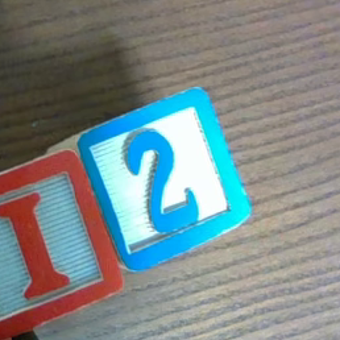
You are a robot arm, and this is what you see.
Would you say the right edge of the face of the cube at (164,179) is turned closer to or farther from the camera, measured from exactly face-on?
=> farther from the camera
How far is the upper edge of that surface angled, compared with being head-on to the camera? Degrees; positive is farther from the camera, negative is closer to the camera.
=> 3
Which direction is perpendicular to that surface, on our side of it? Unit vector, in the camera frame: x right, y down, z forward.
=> x=0.48, y=-0.06, z=-0.88
